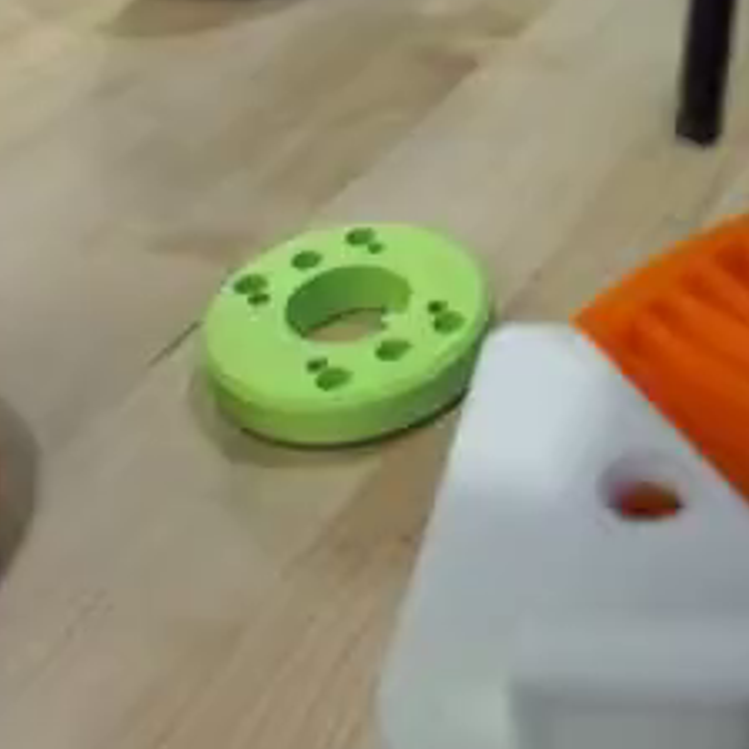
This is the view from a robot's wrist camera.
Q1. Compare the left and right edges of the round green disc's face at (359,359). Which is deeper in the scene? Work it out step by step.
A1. Normal (right, down, forward): (-0.18, -0.71, -0.68)
Result: Left

